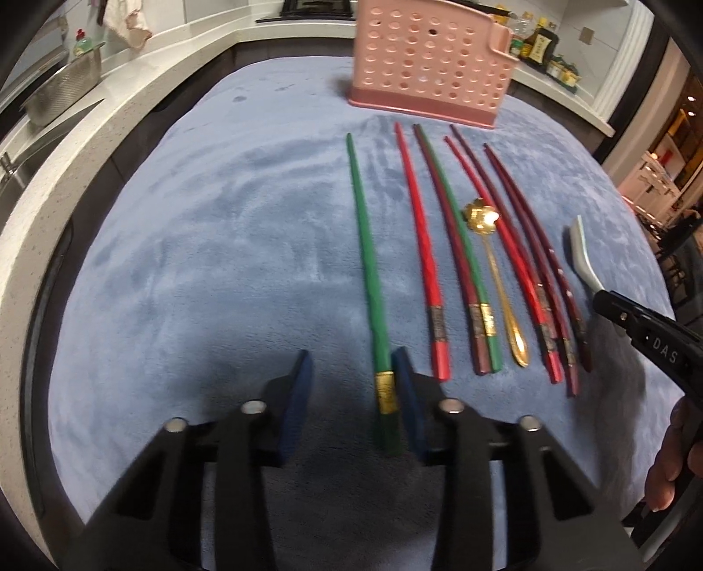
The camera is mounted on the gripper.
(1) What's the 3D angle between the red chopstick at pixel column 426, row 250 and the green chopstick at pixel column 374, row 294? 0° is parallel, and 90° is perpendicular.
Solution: 5 degrees
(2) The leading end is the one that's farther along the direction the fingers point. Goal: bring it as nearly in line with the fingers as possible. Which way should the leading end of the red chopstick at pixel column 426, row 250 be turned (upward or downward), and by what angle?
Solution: turn it 46 degrees down
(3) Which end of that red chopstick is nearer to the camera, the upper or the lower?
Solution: lower
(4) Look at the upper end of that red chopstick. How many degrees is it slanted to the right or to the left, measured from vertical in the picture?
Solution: 10 degrees left
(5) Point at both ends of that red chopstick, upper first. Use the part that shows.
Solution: column 396, row 122 and column 442, row 381
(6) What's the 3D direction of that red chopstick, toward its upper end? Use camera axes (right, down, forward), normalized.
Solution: x=0.01, y=-0.88, z=0.48
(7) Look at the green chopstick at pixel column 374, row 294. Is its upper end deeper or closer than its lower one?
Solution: deeper
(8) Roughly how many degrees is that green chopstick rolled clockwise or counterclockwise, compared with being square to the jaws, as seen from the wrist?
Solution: 7 degrees CCW
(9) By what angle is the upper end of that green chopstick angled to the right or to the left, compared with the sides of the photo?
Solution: 8 degrees left
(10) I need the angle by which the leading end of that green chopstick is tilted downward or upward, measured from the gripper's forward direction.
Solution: 46 degrees up
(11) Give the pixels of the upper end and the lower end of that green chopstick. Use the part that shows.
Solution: column 349, row 133 and column 393, row 454
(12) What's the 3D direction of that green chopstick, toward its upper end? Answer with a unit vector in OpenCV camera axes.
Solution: x=-0.09, y=-0.88, z=0.47
